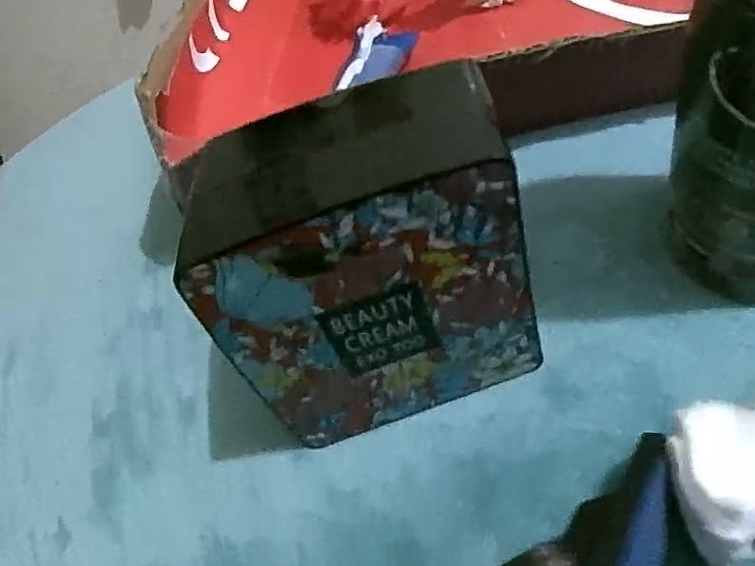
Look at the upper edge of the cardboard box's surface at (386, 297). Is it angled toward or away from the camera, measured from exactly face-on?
toward
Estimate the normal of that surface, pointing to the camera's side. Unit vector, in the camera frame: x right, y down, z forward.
x=0.12, y=0.70, z=-0.71
